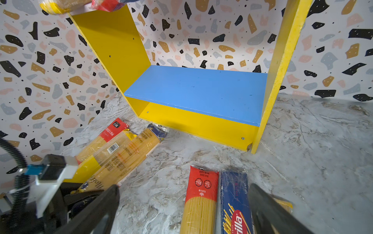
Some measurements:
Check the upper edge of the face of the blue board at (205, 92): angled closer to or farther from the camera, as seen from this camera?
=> farther from the camera
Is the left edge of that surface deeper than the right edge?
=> yep
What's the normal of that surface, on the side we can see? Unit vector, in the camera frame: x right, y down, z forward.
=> [-0.19, -0.64, -0.74]
